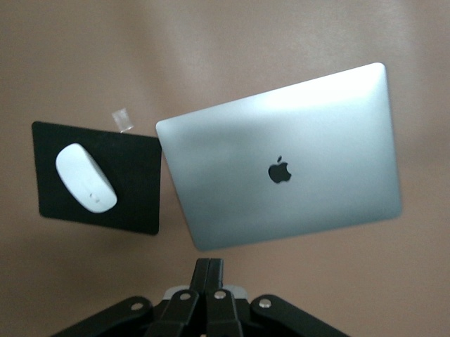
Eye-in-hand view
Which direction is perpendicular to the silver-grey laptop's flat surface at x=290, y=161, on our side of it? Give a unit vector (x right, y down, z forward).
[-0.12, 0.27, -0.95]
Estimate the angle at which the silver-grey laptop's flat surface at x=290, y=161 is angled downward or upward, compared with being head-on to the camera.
14 degrees downward.
